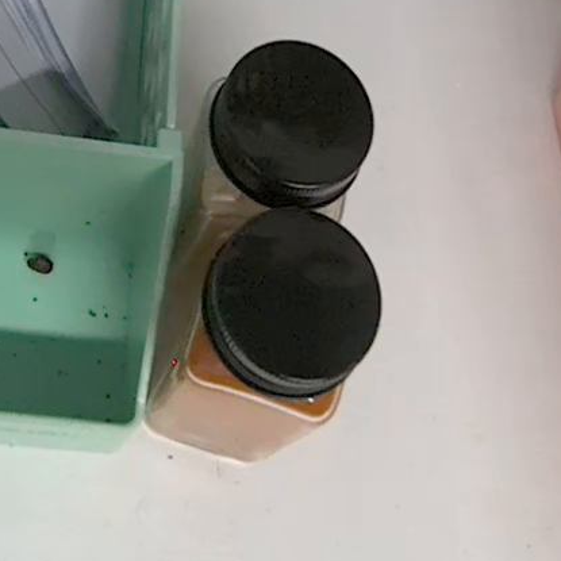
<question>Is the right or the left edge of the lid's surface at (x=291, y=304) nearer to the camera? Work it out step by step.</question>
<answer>Normal (right, down, forward): (0.18, -0.29, -0.94)
Result: Left</answer>
